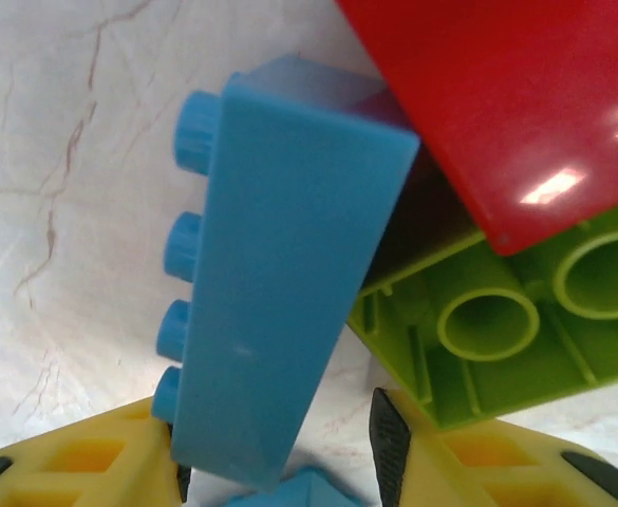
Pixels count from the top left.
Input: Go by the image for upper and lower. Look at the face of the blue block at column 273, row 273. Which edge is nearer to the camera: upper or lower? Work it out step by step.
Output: Normal (right, down, forward): [-0.11, 0.49, -0.86]
Result: Upper
